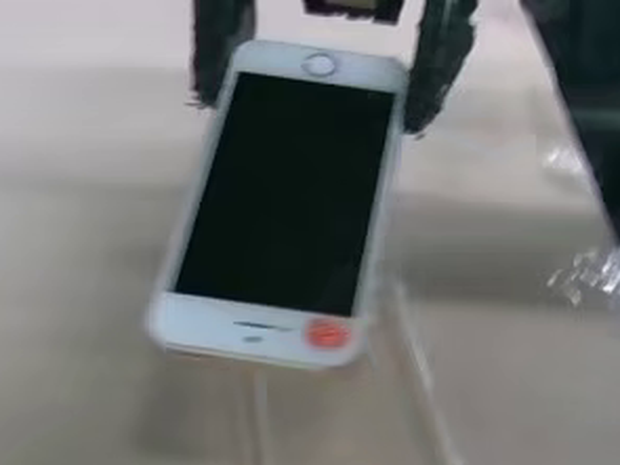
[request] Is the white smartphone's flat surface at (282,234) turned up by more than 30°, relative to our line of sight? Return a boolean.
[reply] True
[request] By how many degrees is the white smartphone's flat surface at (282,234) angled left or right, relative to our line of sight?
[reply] 4° left.
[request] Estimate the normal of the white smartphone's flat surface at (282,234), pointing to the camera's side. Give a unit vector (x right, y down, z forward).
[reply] (-0.03, -0.70, -0.71)
